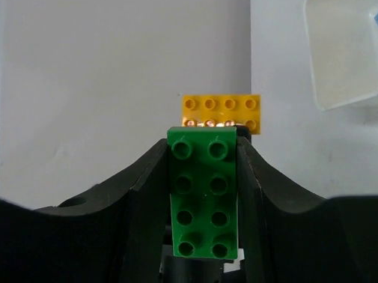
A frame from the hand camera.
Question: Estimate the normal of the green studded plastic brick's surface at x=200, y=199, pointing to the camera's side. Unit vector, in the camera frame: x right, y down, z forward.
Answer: [-0.17, 0.18, -0.97]

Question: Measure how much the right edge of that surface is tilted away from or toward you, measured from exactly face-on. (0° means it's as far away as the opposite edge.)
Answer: Toward by 8 degrees.

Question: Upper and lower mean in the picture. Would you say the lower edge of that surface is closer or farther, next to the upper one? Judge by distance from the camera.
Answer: Farther.

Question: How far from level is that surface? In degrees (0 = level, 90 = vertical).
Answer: 68 degrees.

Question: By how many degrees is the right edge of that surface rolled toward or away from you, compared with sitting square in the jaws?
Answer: Toward by 4 degrees.

